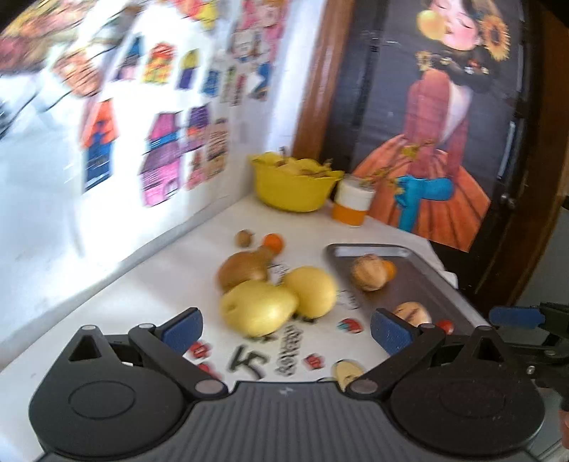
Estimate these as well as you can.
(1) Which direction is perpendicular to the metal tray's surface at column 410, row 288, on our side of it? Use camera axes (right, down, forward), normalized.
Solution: x=0.16, y=-0.89, z=-0.42
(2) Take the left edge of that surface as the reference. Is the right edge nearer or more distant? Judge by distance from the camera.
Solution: More distant
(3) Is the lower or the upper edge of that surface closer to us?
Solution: Lower
